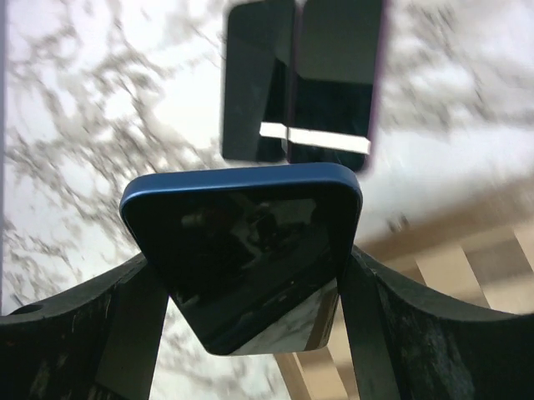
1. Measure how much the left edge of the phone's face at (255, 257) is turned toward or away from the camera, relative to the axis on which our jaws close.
toward by 3°
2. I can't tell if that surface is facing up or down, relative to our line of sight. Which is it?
down
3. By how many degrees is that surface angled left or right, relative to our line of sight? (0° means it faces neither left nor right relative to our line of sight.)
right by 2°
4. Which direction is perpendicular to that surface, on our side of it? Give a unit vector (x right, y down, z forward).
(0.05, 0.70, -0.72)
